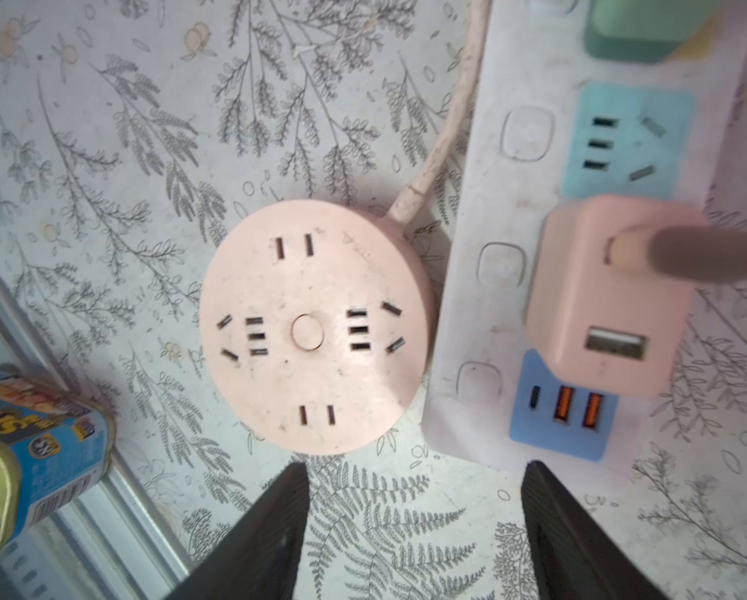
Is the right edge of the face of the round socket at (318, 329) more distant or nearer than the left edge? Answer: Nearer
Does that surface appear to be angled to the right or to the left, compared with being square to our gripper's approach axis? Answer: Left
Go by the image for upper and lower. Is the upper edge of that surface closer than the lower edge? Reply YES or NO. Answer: YES
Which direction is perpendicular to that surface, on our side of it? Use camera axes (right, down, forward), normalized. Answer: (-0.29, 0.15, -0.94)
